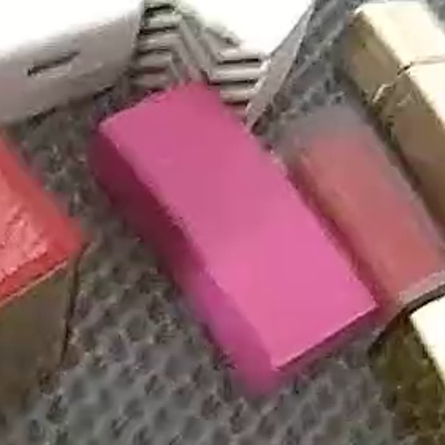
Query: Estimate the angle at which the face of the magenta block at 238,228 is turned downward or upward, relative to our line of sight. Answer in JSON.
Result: {"direction": "up", "degrees": 32}
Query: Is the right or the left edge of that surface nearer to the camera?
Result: left
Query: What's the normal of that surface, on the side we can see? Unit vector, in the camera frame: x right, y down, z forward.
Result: (0.24, -0.52, -0.82)
